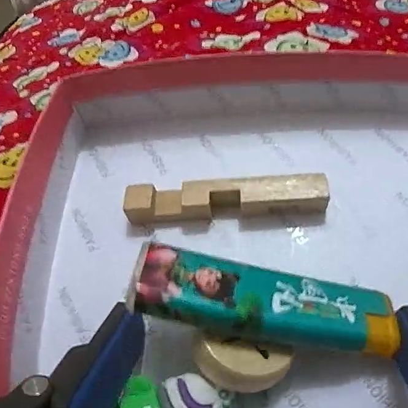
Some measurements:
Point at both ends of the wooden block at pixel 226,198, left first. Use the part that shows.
123,209 and 329,188
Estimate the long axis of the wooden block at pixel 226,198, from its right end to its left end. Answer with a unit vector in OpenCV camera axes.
[-0.98, 0.10, 0.17]
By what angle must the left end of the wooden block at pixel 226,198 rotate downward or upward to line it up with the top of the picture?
Turn it 6° up.
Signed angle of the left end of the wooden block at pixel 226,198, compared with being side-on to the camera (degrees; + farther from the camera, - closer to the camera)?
7
